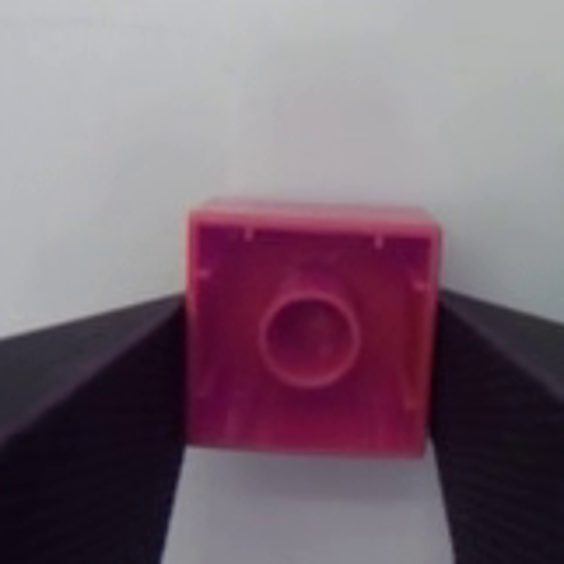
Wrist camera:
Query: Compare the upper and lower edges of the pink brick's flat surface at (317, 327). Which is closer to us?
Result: upper
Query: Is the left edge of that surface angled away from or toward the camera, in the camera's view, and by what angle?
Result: away by 1°
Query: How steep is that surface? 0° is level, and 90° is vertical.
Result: 1°
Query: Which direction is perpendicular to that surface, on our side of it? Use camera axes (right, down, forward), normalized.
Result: (-0.06, 0.20, -0.98)
